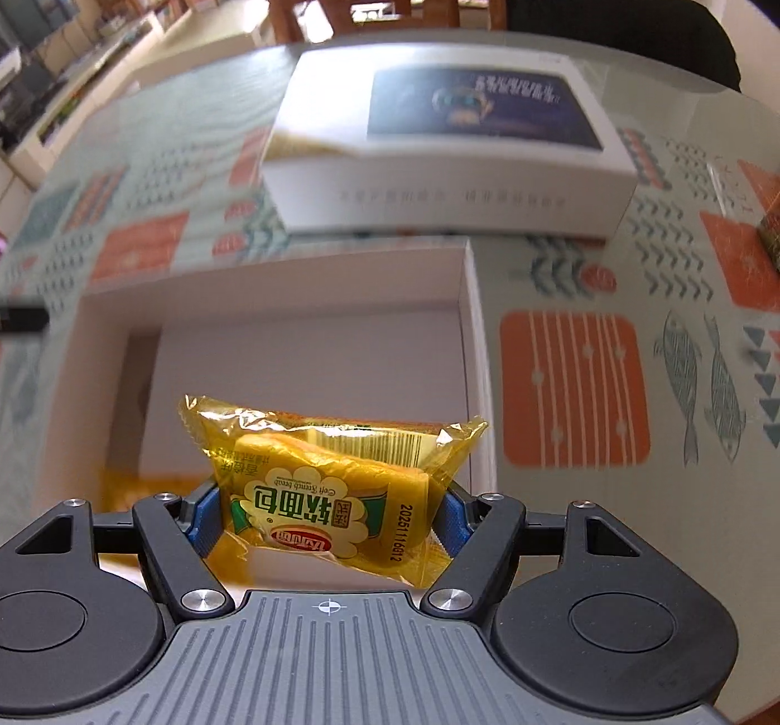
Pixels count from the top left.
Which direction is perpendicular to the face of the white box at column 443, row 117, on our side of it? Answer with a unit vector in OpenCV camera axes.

[-0.05, -0.40, -0.91]

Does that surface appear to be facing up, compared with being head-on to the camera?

yes

